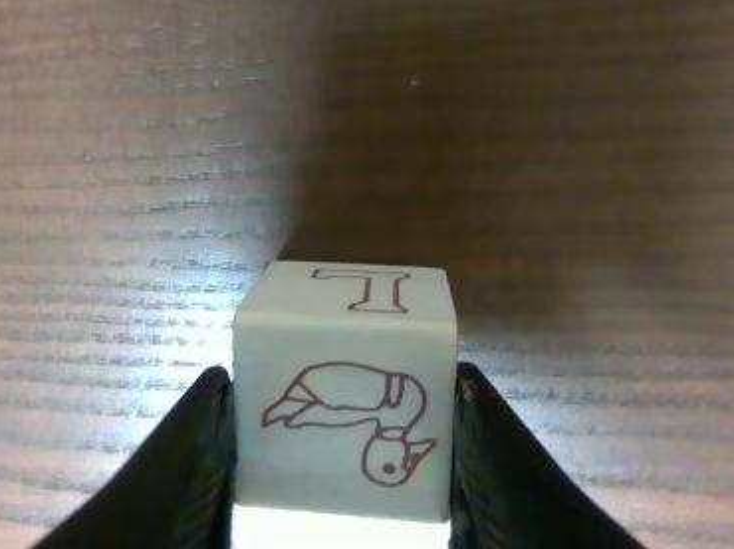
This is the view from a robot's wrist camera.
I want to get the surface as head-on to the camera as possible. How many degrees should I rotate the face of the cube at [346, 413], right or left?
turn it right by 5 deg

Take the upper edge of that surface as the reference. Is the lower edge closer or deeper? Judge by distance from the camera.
deeper

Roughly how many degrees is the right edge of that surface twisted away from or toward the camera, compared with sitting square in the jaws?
toward by 6 deg

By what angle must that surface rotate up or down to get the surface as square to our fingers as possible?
turn it down by 18 deg

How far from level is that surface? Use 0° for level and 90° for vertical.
2 deg

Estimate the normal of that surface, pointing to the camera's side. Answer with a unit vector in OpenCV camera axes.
[-0.05, 0.24, -0.97]

